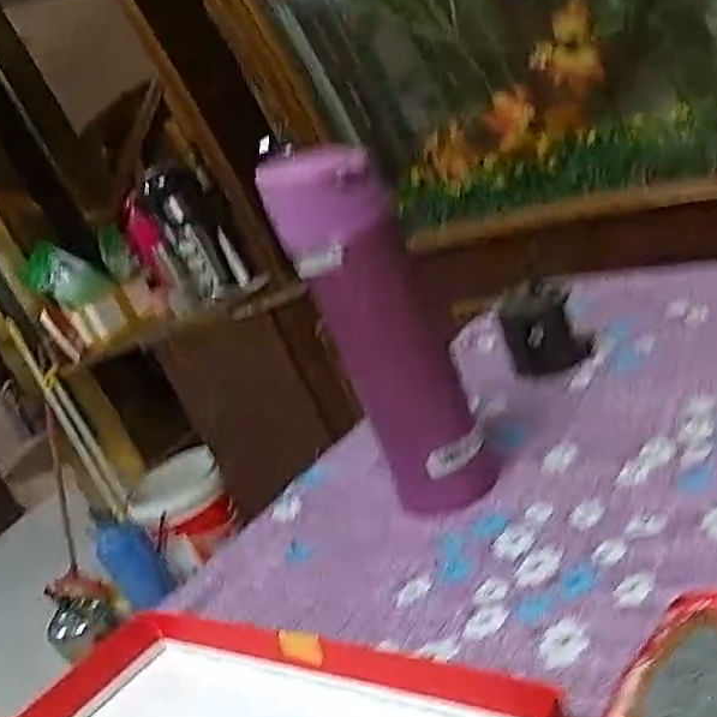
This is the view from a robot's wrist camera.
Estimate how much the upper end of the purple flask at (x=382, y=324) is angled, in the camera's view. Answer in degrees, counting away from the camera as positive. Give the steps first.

Ends: upper (x=297, y=146); lower (x=454, y=509)
Axis, lower to upper (right, down, forward): [-0.37, -0.89, -0.27]
Result: -15

